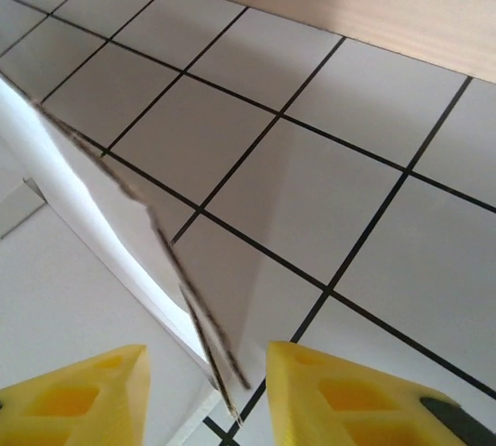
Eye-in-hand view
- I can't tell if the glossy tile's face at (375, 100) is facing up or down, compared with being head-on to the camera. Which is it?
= Up
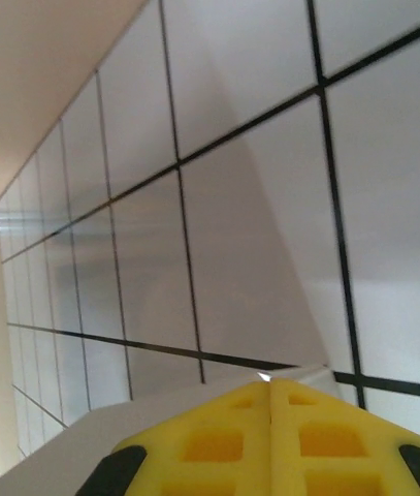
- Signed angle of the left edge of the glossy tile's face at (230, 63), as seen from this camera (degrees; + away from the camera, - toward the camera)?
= 55
